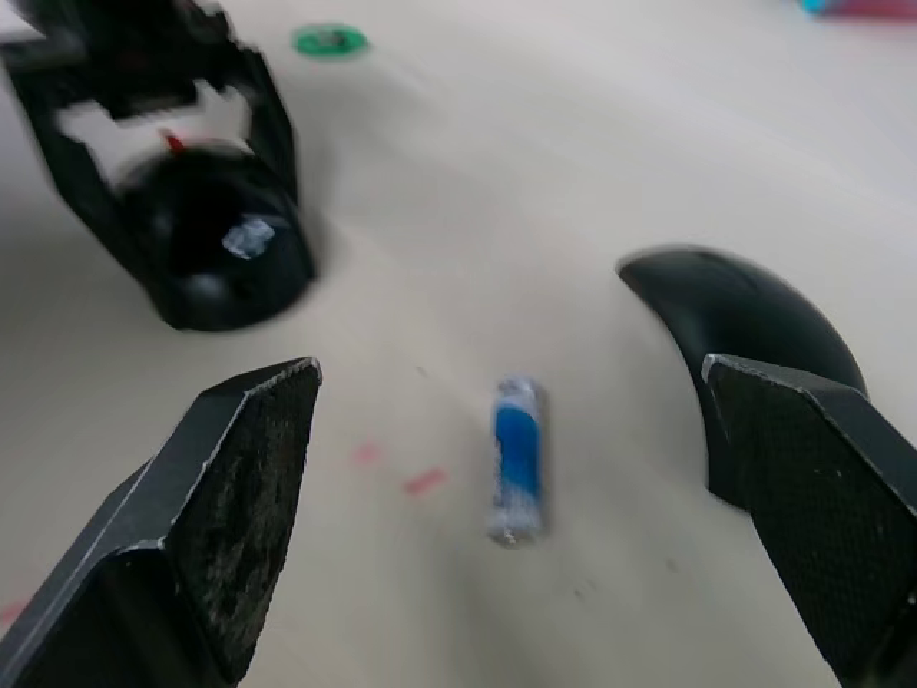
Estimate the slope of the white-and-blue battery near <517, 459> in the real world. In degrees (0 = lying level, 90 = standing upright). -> 3°.
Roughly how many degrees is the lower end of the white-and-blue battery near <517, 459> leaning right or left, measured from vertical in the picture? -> Left by 1°.
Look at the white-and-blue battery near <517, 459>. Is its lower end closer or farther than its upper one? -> Closer.
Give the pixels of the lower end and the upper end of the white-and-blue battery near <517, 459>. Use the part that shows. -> <516, 546> and <518, 377>
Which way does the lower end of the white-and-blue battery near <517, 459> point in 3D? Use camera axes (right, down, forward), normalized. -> x=-0.08, y=0.75, z=-0.66
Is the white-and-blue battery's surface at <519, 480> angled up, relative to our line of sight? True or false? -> True.
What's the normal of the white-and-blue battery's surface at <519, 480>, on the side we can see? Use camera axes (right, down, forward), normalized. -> x=0.01, y=-0.66, z=-0.75
